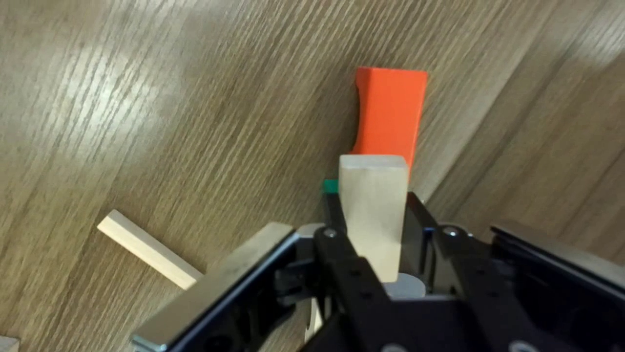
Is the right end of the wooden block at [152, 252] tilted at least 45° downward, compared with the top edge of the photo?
No
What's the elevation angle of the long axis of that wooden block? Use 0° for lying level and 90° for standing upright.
1°
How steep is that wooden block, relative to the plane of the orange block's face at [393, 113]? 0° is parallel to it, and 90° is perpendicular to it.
2°
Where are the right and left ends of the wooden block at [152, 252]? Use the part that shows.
[196, 283] and [104, 218]
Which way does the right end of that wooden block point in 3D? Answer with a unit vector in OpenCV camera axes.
[0.72, 0.64, 0.26]
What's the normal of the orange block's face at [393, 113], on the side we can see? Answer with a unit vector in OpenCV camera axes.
[0.07, 0.24, -0.97]
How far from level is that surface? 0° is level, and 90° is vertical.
3°
